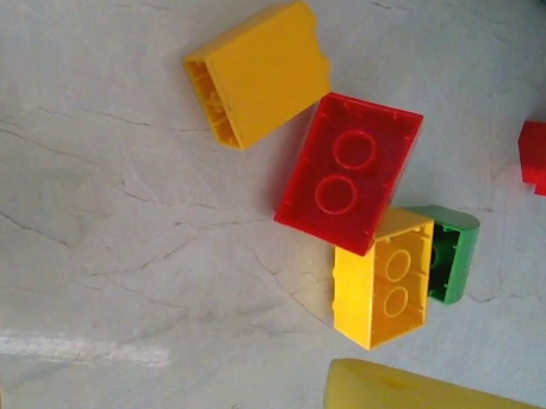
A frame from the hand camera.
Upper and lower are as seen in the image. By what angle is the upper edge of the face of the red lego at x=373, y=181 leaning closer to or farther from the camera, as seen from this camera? 7° farther from the camera
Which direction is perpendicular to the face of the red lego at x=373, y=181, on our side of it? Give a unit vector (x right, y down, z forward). (-0.28, -0.08, -0.96)
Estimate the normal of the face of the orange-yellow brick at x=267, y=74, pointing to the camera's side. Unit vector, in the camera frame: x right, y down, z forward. (0.59, 0.24, -0.77)
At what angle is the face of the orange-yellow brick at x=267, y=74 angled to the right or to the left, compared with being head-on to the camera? 36° to the right
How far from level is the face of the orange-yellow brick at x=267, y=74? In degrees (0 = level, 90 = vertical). 1°
